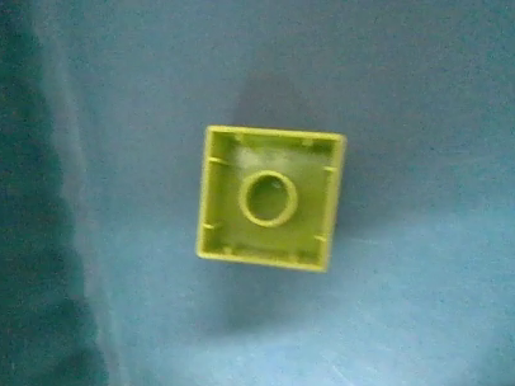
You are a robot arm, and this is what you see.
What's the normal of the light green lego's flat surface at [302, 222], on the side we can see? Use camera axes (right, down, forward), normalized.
[-0.14, -0.03, -0.99]
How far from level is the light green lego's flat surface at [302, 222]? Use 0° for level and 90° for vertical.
5 degrees.
